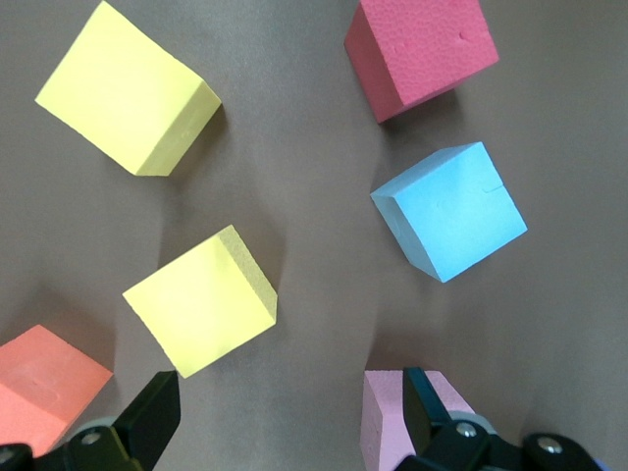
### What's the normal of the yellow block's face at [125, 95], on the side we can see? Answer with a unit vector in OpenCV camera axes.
(0.08, 0.15, -0.99)

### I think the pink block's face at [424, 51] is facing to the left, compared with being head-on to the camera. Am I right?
No

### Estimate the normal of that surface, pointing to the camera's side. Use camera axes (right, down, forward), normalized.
(0.07, 0.14, -0.99)

